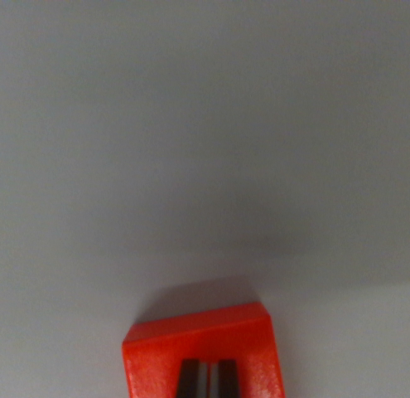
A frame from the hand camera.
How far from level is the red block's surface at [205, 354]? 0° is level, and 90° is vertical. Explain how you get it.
Normal (right, down, forward): (0.04, -0.01, -1.00)
Up: (0.03, 0.02, -1.00)
Result: 2 deg.
